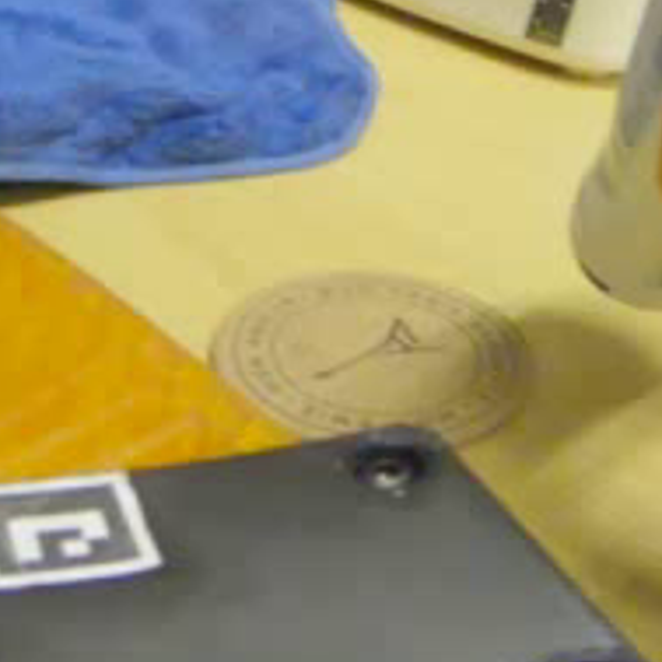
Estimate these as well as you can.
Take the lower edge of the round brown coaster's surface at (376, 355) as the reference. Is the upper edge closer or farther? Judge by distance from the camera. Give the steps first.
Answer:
Normal (right, down, forward): (0.24, -0.76, -0.61)
Result: farther
